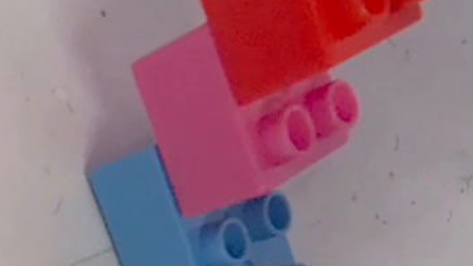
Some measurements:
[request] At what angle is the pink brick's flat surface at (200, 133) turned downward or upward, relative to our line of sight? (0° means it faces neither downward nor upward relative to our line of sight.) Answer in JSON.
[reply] {"direction": "down", "degrees": 15}
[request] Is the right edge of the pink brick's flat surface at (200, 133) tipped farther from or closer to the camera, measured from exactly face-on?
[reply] Closer.
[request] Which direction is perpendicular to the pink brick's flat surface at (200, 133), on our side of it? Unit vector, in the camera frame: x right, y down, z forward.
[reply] [-0.44, 0.23, -0.87]
